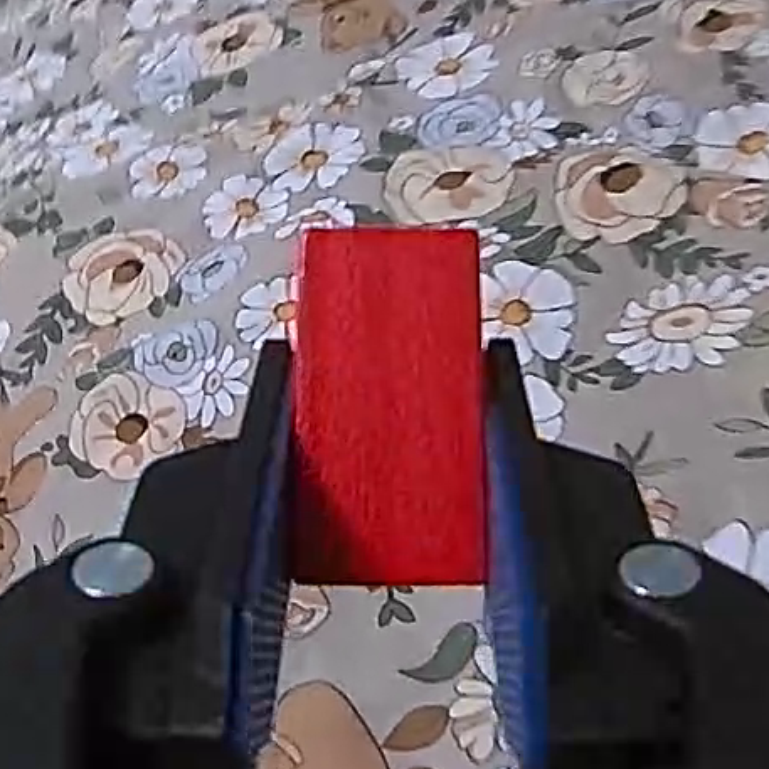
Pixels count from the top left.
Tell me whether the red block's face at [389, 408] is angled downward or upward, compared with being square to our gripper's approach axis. up
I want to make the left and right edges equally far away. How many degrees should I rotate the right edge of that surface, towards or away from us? 0 degrees
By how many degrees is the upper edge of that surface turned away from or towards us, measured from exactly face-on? away by 8 degrees
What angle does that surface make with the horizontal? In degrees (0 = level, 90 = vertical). 34 degrees
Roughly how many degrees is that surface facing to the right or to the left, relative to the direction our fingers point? left by 1 degree
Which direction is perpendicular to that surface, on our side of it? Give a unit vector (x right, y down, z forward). [-0.01, -0.16, -0.99]
